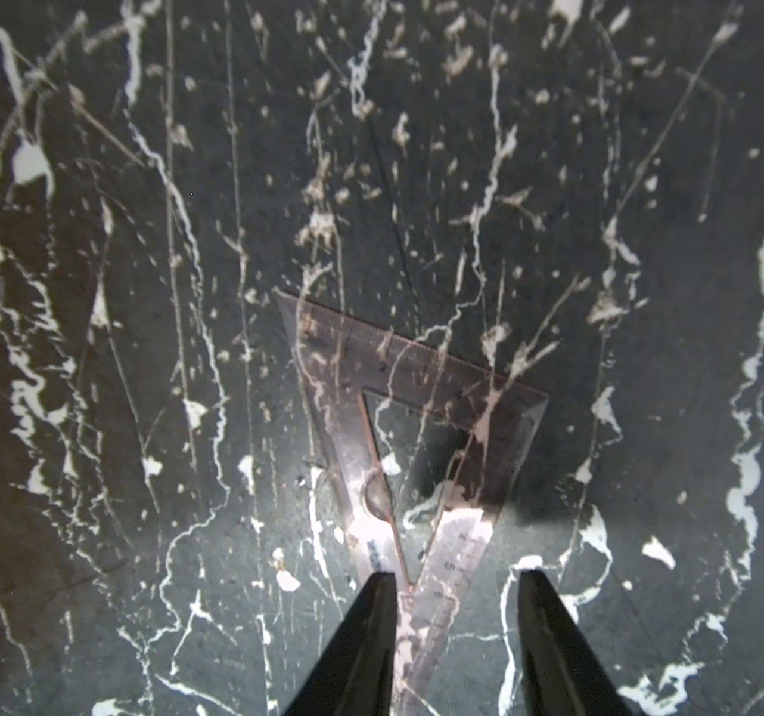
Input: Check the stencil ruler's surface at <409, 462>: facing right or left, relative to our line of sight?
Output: left
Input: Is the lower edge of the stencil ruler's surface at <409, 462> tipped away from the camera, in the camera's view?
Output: yes
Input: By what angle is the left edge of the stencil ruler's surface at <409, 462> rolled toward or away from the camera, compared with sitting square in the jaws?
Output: away by 2 degrees
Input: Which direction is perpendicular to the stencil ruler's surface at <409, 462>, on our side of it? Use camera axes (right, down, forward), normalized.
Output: [-0.23, 0.26, -0.94]
